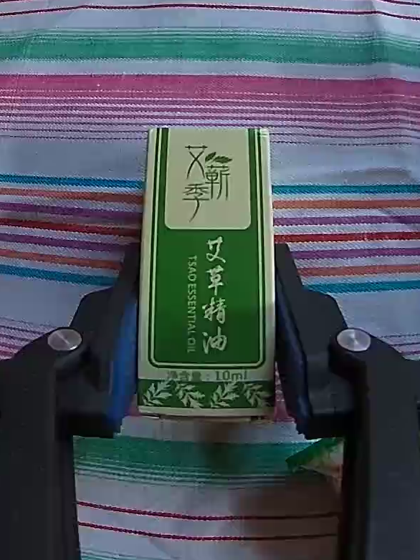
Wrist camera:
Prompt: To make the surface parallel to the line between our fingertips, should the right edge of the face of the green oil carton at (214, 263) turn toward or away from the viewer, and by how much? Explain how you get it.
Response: Normal (right, down, forward): (-0.03, -0.10, -0.99)
Line between the fingertips: (1.00, 0.00, 0.01)
Result: Turn it away from the viewer by 2 deg.

